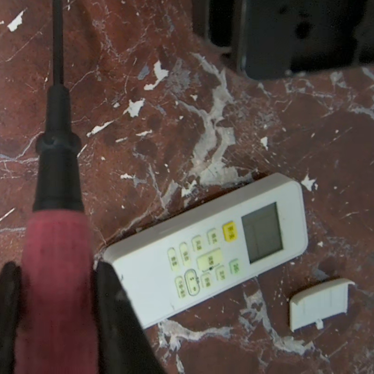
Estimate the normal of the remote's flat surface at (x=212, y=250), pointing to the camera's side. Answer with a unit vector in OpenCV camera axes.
x=0.50, y=0.42, z=-0.76

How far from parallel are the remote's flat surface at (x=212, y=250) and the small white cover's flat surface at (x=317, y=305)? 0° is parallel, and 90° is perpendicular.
6 deg

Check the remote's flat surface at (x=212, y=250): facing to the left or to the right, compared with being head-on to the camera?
to the right

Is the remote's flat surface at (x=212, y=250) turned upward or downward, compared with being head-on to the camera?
downward

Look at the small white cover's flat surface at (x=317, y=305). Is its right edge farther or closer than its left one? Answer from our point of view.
farther

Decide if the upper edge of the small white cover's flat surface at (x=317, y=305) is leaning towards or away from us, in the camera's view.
towards us

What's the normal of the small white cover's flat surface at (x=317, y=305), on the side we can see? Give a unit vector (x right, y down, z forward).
x=0.48, y=0.51, z=-0.71

